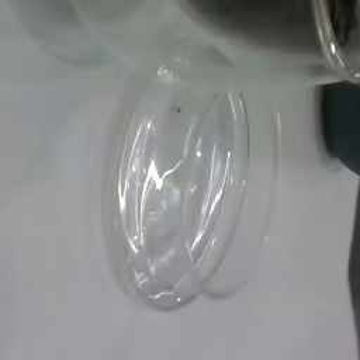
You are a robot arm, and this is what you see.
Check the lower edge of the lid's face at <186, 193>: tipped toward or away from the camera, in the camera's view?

away

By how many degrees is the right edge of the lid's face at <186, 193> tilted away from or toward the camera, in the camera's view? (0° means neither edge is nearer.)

63 deg away

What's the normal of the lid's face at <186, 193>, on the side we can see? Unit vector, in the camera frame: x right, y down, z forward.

x=0.87, y=0.18, z=-0.46

